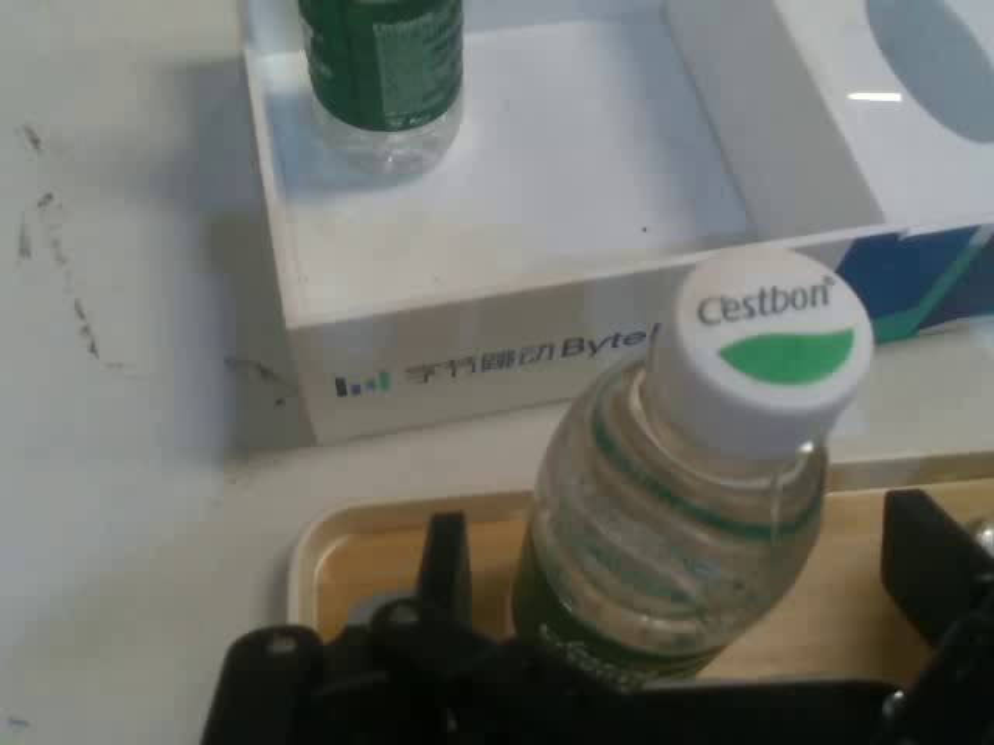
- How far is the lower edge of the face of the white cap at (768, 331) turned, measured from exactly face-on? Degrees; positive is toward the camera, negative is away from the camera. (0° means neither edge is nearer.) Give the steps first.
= Normal (right, down, forward): [0.07, -0.44, -0.89]
Result: 30
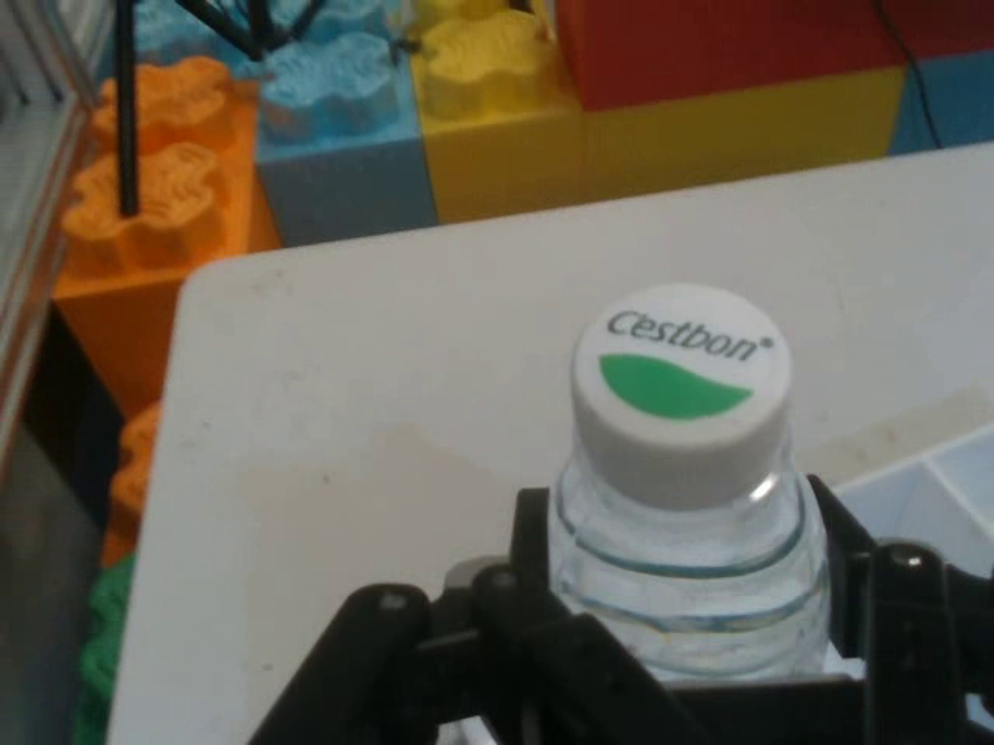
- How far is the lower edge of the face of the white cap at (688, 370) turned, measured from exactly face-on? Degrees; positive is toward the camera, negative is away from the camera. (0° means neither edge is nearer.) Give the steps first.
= Normal (right, down, forward): [-0.12, -0.65, -0.75]
Result: 41
